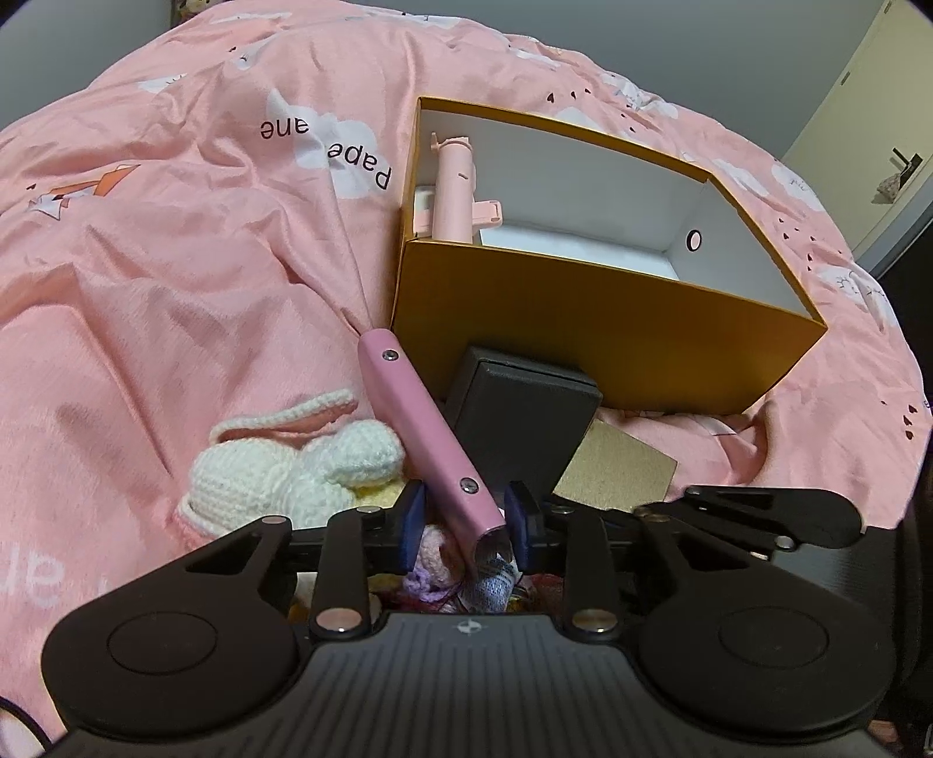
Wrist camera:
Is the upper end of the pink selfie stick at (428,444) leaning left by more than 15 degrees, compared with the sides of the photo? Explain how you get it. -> Ends: upper (365,333); lower (495,552)
Result: Yes
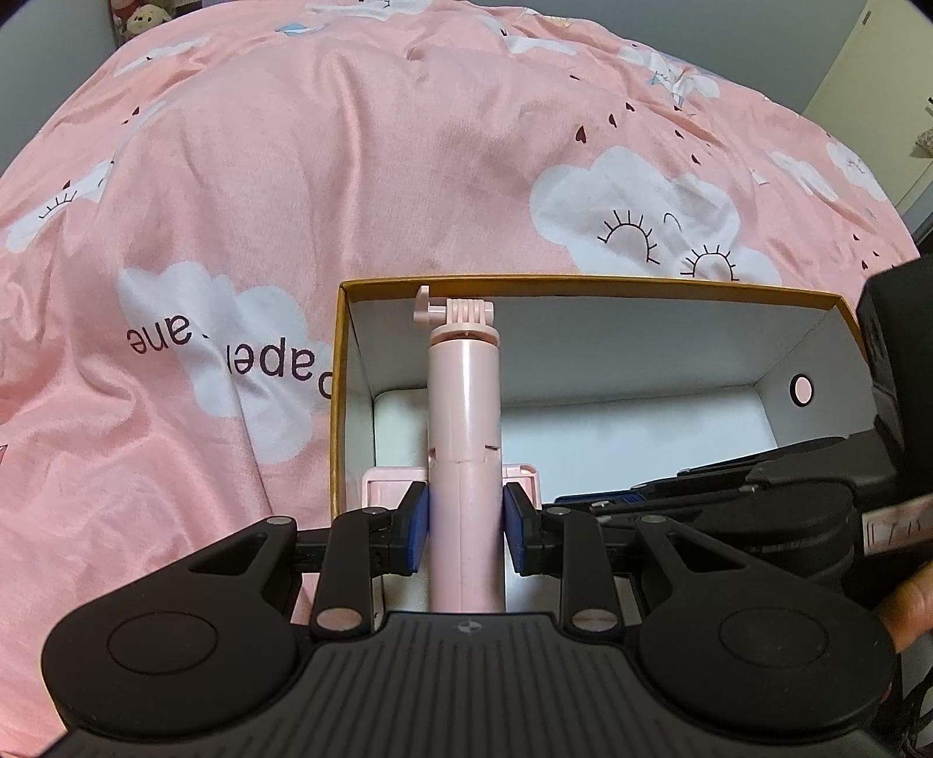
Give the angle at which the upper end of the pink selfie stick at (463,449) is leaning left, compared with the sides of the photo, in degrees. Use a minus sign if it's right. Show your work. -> Ends: upper (463,285); lower (464,613)
Result: 0
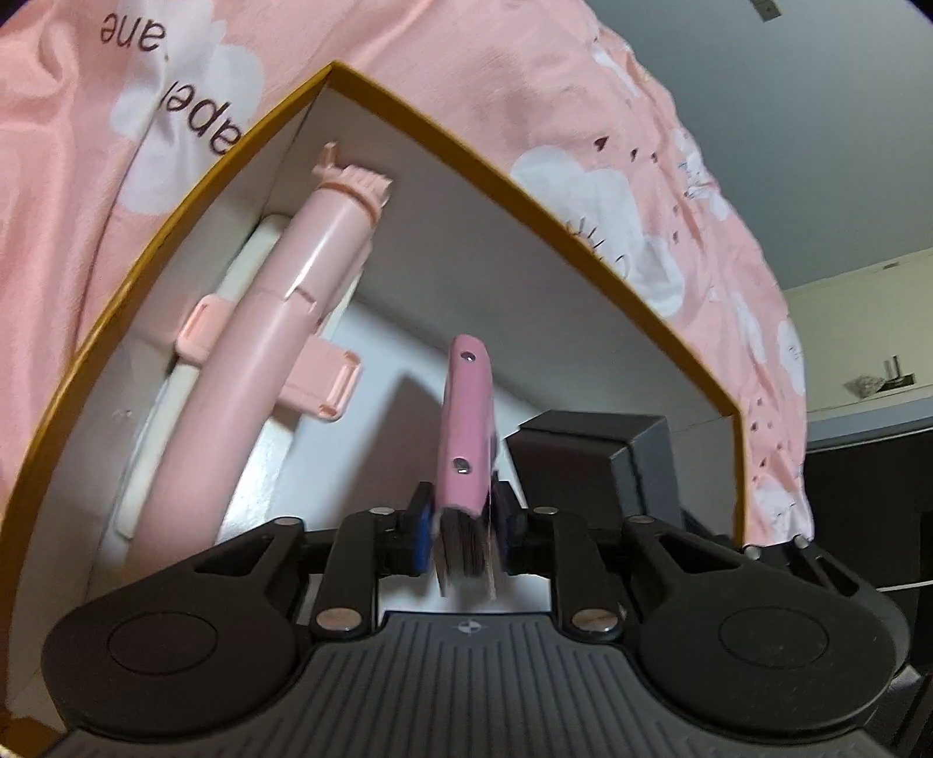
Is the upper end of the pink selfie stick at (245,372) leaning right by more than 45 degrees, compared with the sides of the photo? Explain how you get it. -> Ends: upper (375,170); lower (154,593)
Result: No
